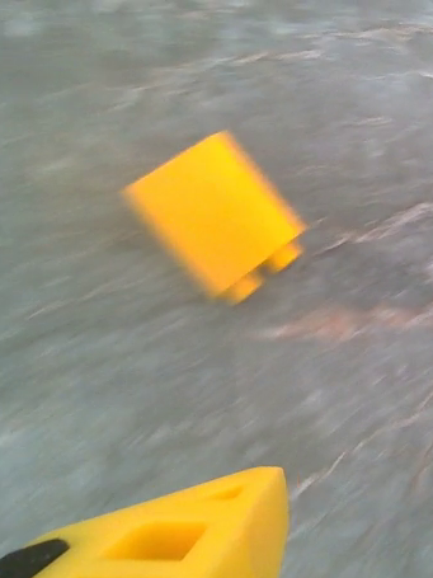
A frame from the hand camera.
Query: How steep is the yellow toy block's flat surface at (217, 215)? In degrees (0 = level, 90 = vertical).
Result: 1 degree
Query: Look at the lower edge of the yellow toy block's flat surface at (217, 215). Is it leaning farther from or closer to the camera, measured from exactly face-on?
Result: closer
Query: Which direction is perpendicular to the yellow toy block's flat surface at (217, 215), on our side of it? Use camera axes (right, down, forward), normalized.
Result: x=0.05, y=-0.17, z=-0.99
